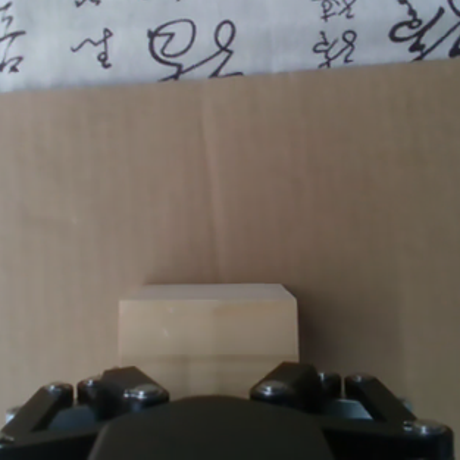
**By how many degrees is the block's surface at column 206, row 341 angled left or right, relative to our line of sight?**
left by 5°

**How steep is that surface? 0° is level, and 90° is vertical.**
9°

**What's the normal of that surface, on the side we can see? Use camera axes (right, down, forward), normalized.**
(-0.04, -0.15, -0.99)

